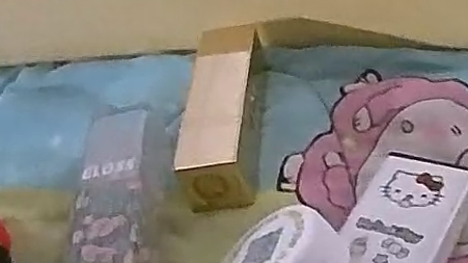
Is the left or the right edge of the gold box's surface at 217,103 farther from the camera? left
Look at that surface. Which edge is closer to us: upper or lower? lower
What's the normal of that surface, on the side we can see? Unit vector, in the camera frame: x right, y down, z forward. [-0.28, -0.70, -0.66]
